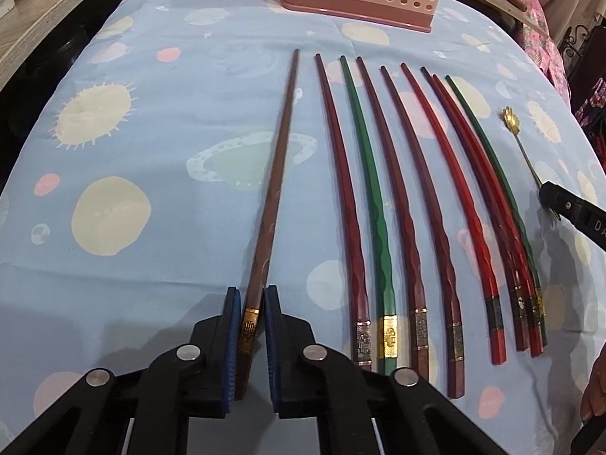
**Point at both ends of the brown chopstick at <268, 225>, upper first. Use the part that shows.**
<296, 49> and <235, 399>

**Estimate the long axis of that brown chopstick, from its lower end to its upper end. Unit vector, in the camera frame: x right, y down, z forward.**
[0.10, -0.89, 0.44]

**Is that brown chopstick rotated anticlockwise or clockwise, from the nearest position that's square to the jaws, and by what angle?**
clockwise by 14°

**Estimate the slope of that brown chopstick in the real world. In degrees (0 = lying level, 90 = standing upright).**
0°

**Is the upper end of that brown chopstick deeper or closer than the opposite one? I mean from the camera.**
deeper

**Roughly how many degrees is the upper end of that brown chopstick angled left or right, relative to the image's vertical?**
right by 10°

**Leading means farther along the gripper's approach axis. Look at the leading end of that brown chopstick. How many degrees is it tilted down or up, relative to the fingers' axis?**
up by 48°

